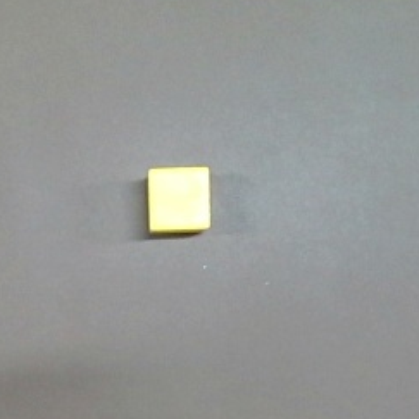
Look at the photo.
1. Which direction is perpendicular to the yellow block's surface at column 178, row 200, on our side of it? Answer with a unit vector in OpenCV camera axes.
x=0.09, y=-0.07, z=-0.99
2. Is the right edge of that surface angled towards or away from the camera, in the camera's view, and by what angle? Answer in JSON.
{"direction": "away", "degrees": 2}
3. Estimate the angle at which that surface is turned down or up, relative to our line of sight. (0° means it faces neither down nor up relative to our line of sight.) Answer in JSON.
{"direction": "up", "degrees": 4}
